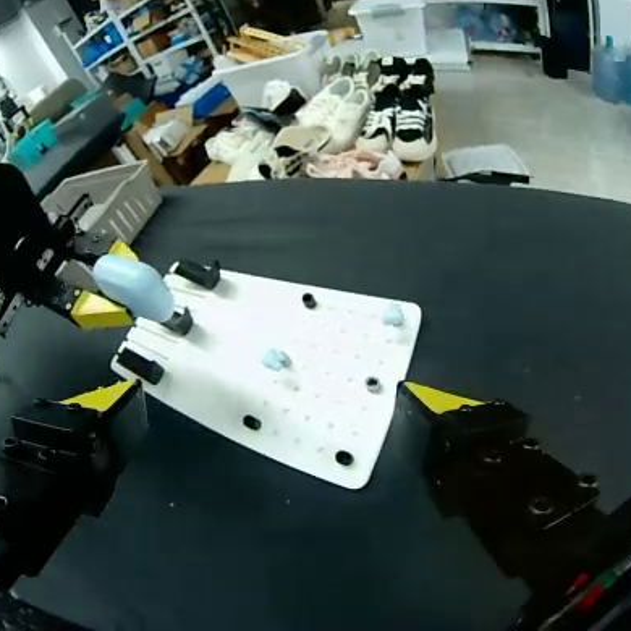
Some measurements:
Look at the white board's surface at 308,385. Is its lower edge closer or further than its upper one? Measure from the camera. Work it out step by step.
Normal (right, down, forward): x=-0.26, y=-0.50, z=-0.82
Result: closer
